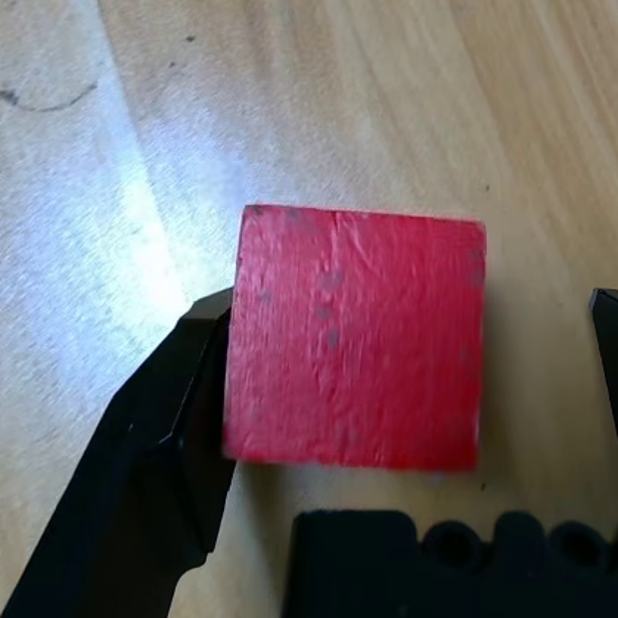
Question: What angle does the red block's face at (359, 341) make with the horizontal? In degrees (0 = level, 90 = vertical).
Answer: 4 degrees.

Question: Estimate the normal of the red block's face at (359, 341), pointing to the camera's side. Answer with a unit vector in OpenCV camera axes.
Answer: (-0.12, -0.03, -0.99)

